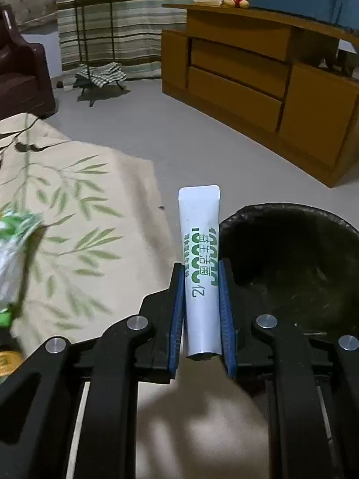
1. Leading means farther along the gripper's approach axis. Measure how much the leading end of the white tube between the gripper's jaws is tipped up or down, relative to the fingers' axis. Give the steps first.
Ends: upper 201,185; lower 201,358
Axis, lower to upper (right, down, forward): (0.05, -0.78, 0.63)
Fingers: (0.06, -0.39, 0.92)
Result: 28° up.
